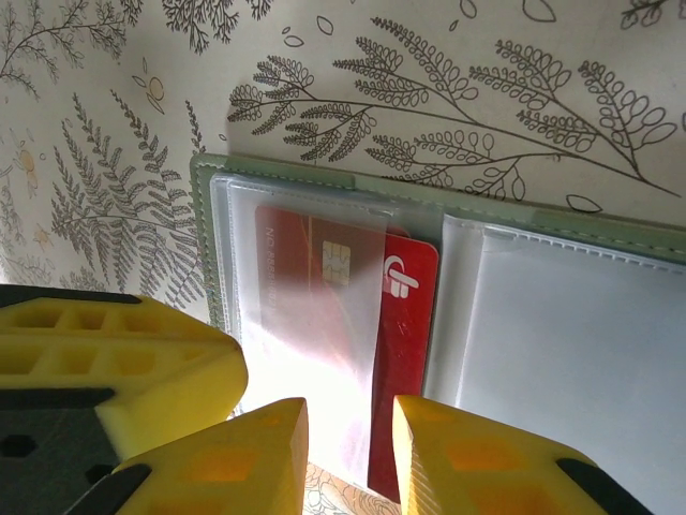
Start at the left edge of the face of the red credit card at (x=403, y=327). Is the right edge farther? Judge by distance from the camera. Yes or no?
no
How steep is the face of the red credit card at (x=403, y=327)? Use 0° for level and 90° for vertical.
2 degrees
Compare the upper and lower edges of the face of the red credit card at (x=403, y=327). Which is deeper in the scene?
lower
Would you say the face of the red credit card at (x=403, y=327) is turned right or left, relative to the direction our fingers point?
left
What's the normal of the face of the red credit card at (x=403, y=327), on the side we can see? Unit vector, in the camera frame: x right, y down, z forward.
(-0.52, 0.33, -0.79)
